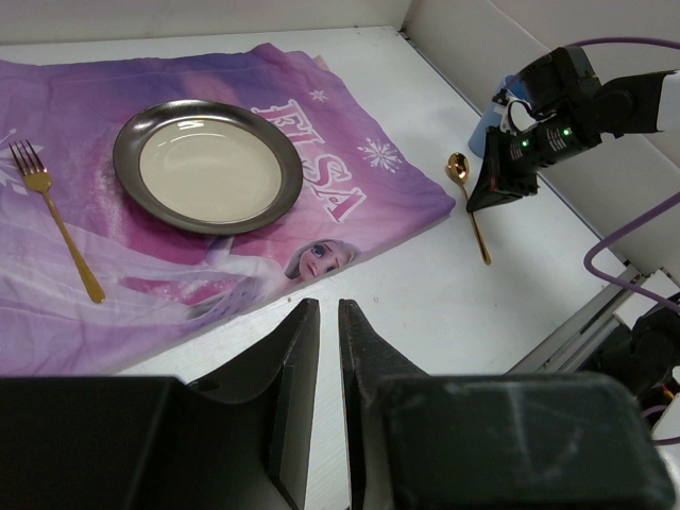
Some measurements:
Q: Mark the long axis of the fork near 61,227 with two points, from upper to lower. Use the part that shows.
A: 17,142 and 100,303
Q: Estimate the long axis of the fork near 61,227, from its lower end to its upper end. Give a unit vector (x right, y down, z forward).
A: [-0.58, -0.76, 0.29]
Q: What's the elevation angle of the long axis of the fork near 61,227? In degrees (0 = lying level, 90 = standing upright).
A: 0 deg
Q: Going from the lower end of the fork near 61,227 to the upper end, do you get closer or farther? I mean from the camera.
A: farther
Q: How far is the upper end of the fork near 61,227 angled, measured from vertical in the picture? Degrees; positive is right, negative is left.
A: -27
